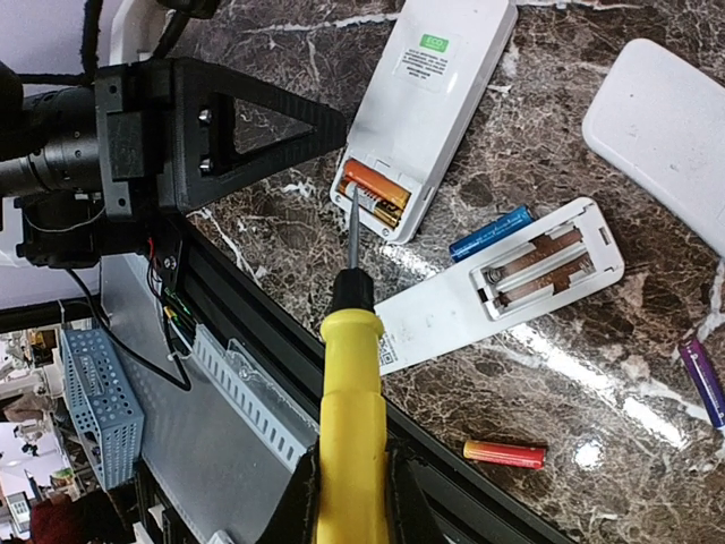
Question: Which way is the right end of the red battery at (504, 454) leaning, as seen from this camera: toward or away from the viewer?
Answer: toward

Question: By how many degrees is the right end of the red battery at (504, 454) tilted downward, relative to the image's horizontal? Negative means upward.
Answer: 7

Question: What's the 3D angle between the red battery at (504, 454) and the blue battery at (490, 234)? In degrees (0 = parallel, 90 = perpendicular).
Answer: 21 degrees

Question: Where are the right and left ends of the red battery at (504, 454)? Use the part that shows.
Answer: (545, 459) and (463, 449)

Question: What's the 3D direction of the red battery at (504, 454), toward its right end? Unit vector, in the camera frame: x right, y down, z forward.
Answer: (0.79, -0.07, -0.61)

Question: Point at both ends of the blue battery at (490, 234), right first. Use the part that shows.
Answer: (529, 212) and (451, 256)

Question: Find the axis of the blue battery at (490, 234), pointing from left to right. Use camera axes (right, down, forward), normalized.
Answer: (0.69, -0.42, -0.59)

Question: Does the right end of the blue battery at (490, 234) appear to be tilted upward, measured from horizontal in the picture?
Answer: yes

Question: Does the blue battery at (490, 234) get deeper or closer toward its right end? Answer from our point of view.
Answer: closer

